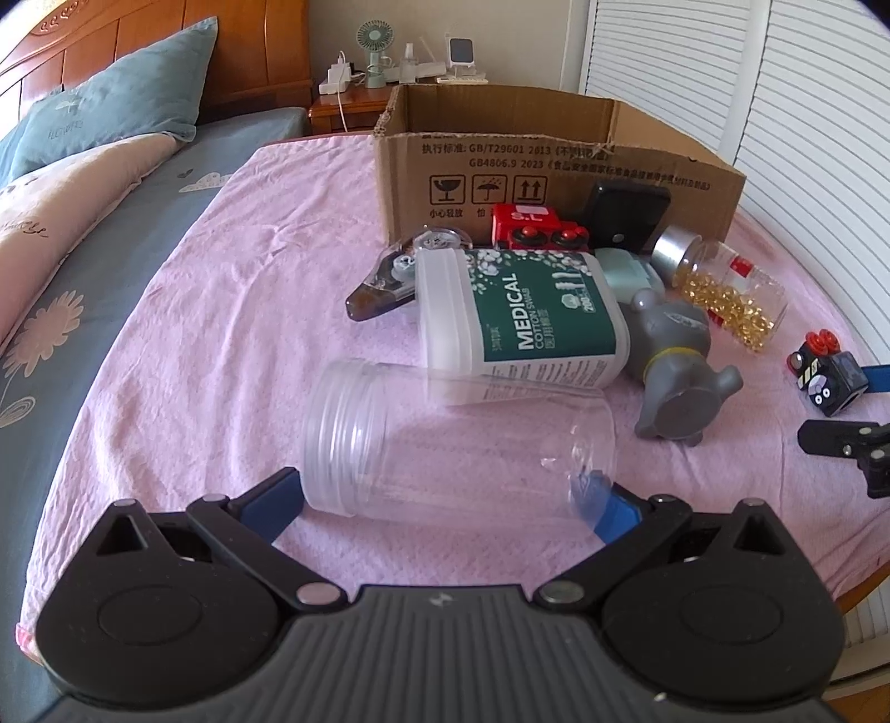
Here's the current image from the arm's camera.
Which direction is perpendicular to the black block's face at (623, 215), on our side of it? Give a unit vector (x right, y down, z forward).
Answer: x=0.12, y=0.81, z=-0.57
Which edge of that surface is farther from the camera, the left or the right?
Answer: Right
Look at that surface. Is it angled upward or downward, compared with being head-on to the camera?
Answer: Down
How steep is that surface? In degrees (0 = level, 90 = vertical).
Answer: 83°
